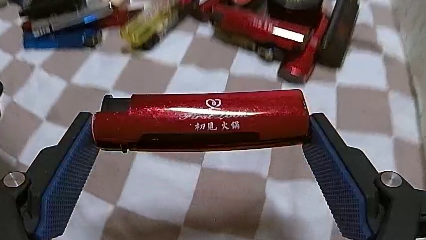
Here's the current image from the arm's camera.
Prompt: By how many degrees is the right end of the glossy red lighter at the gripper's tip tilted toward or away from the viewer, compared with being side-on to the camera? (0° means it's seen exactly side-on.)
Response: 1 degree away

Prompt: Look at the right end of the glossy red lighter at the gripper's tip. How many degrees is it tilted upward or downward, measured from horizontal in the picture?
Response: 1 degree up

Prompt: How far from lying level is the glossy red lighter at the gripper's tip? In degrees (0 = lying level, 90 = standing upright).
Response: 5 degrees

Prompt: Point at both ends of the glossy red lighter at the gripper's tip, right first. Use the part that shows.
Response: 309,117 and 92,122

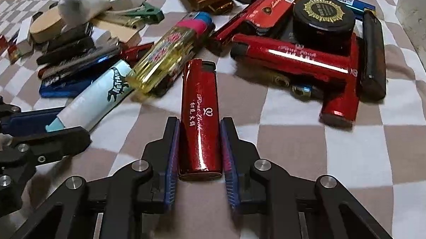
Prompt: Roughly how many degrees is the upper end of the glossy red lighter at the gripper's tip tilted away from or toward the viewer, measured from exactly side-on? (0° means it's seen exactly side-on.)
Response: 30 degrees away

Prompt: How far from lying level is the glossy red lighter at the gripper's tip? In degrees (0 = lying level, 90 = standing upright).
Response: 1 degree

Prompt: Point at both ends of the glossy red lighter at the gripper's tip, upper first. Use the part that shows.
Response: 200,58 and 200,180

